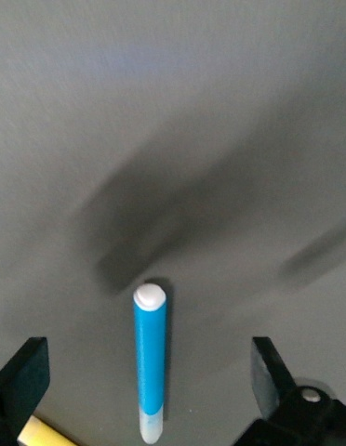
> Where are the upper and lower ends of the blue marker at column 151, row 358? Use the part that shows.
column 151, row 283 and column 150, row 443
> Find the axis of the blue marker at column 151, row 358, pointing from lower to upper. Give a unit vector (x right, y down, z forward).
(0.04, -0.84, -0.54)
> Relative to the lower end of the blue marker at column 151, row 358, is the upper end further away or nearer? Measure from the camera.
Nearer.
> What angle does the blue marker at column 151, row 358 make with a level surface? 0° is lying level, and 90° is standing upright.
1°.
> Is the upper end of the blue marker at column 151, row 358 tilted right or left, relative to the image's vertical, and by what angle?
0°.
